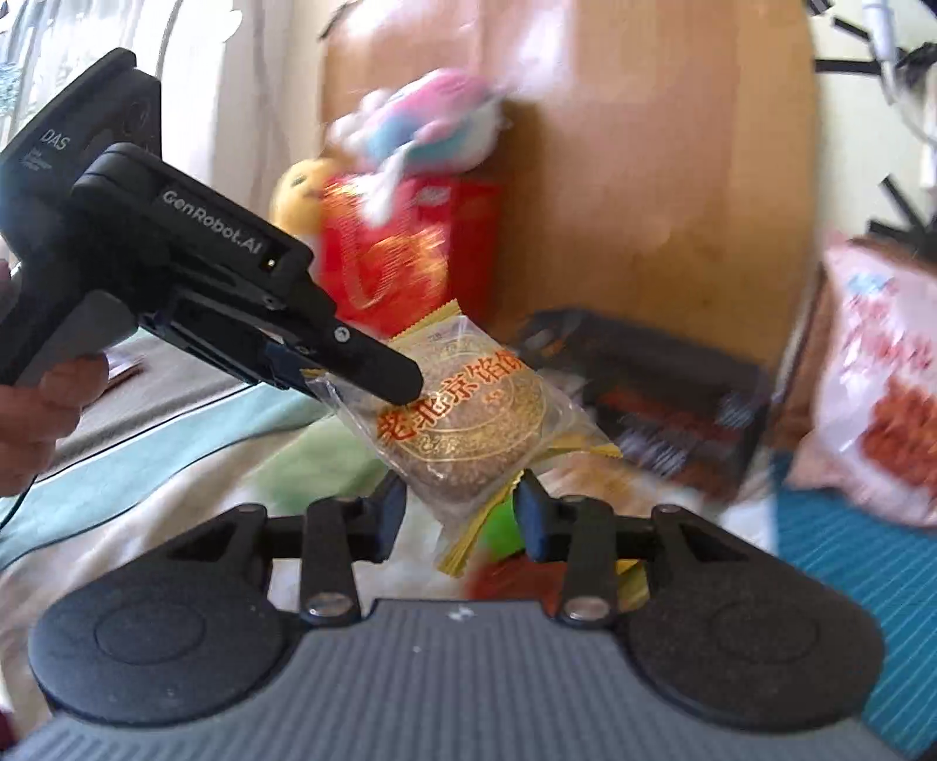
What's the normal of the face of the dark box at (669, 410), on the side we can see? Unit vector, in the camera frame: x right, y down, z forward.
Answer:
(-0.57, 0.20, -0.79)
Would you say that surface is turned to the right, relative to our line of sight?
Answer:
No
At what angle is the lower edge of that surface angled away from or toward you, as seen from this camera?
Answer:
16 degrees away
